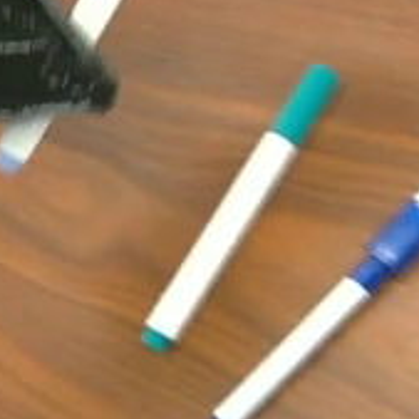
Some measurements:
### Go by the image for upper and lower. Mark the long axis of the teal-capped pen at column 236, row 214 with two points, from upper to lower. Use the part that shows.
column 328, row 68 and column 152, row 347

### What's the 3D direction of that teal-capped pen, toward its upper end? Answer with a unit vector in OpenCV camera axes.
(0.50, -0.85, 0.15)

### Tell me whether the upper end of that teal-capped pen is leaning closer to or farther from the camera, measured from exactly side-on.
Farther from the camera.

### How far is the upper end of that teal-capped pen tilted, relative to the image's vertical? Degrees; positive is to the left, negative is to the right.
-32

